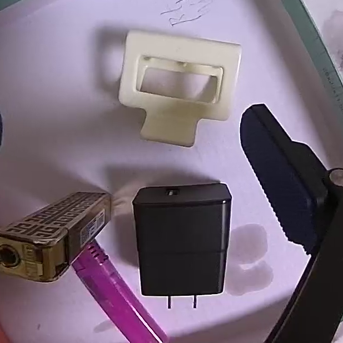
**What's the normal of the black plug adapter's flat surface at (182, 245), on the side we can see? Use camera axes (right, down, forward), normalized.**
[-0.03, 0.23, -0.97]

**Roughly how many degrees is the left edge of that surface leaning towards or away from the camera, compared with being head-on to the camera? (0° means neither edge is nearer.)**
0°

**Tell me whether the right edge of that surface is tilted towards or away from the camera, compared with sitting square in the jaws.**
Towards

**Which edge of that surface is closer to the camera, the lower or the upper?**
Upper

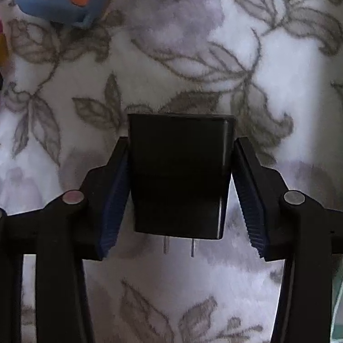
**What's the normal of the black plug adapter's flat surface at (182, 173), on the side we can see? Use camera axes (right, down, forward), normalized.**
[-0.15, 0.37, -0.92]

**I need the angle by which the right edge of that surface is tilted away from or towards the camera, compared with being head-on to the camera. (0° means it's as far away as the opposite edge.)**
7° towards

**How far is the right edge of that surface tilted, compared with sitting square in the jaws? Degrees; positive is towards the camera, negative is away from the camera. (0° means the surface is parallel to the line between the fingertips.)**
7

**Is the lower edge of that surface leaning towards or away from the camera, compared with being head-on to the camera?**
Away

